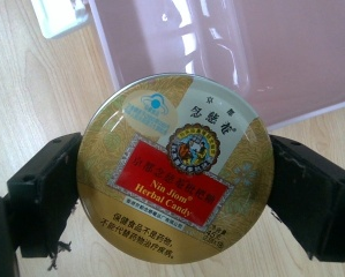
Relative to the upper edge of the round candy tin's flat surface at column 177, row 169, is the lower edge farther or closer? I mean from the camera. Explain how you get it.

Normal (right, down, forward): [0.10, 0.18, -0.98]
Result: farther

